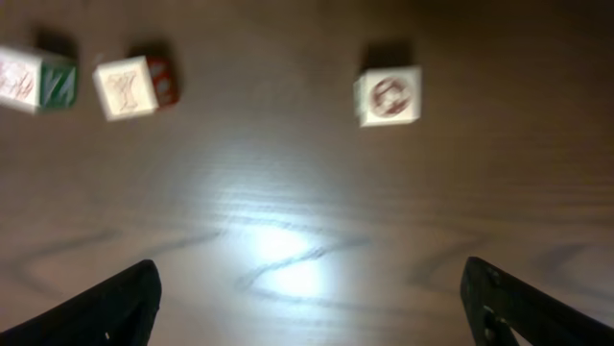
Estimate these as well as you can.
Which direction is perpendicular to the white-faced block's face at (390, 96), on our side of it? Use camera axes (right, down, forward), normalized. x=-0.03, y=0.23, z=-0.97
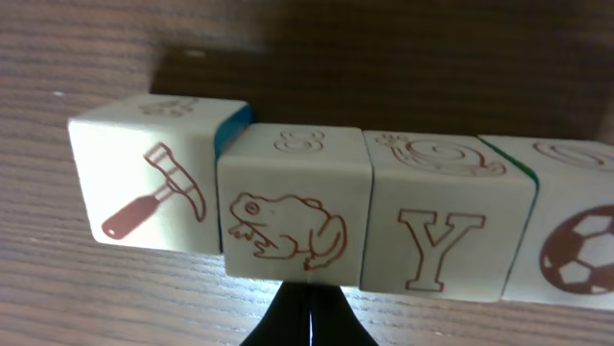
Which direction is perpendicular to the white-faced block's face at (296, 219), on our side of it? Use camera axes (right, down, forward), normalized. x=-0.07, y=0.37, z=-0.92
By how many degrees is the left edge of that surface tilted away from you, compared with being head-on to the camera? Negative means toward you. 6
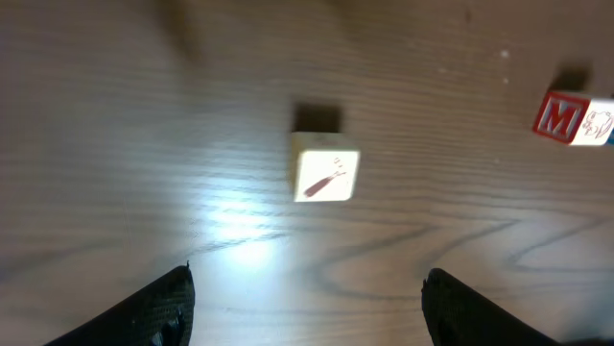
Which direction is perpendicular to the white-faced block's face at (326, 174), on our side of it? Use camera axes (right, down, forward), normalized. x=0.26, y=0.43, z=-0.87
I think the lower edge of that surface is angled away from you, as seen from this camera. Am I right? yes
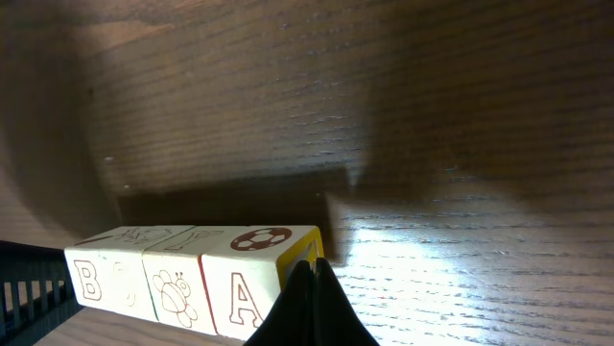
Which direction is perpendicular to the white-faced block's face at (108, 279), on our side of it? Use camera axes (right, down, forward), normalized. x=-0.42, y=0.21, z=-0.88
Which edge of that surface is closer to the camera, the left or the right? the right edge
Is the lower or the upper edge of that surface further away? the lower edge
